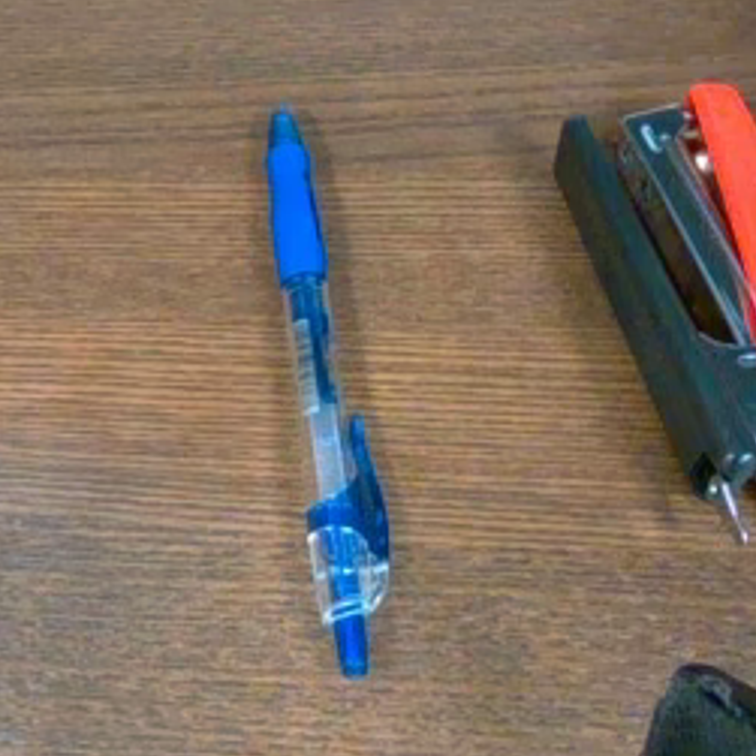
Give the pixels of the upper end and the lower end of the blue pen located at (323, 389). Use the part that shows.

(275, 111) and (371, 674)

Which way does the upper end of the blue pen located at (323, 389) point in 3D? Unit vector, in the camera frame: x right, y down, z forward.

(-0.17, -0.87, 0.45)

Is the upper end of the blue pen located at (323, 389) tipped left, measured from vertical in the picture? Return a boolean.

True

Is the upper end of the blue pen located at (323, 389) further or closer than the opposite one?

Further

